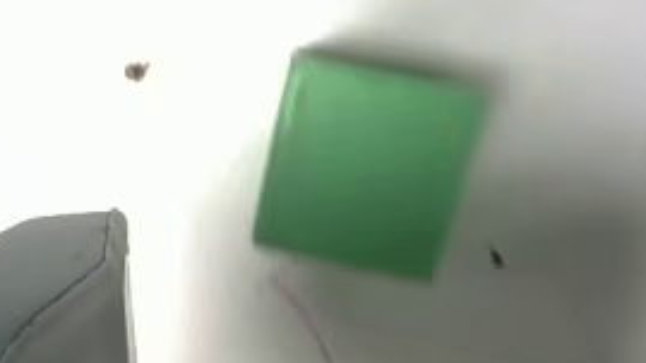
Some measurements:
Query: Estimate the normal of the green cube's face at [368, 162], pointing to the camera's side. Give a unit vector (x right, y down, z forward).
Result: [0.05, 0.15, -0.99]
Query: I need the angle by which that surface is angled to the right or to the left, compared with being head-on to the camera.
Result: 5° to the right
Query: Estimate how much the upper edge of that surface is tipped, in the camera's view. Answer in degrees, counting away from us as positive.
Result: -8
